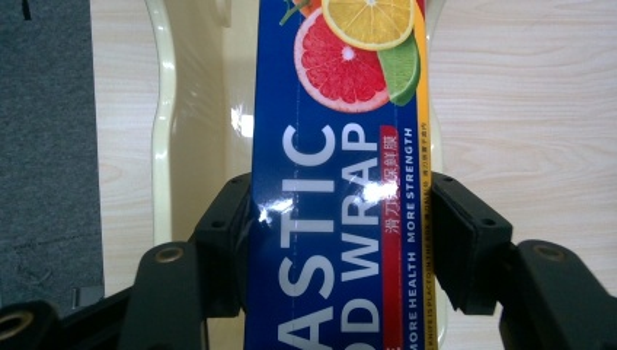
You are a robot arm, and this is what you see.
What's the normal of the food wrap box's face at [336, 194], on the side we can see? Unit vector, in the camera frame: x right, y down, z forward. (0.02, -0.16, -0.99)
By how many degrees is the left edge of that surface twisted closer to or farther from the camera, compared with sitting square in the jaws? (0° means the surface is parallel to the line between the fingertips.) closer by 1°
